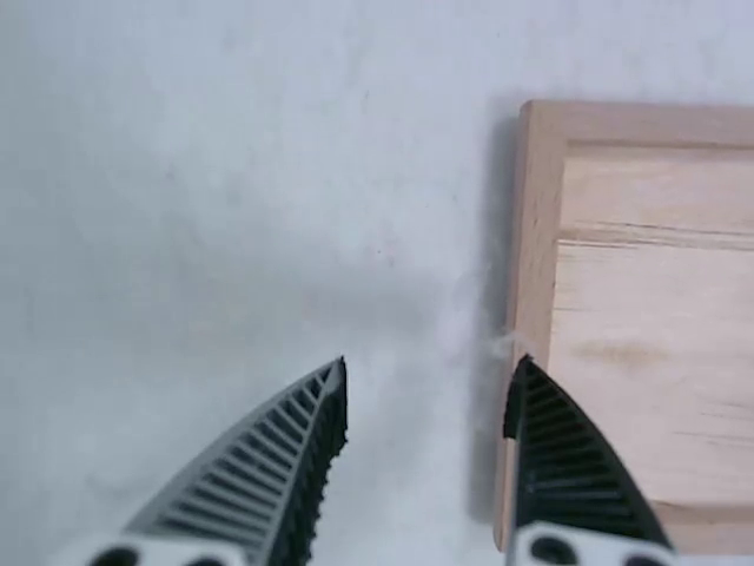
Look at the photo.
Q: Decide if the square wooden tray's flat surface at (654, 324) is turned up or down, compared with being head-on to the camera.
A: down
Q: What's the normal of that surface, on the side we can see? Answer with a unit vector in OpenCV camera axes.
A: (0.00, 0.11, -0.99)
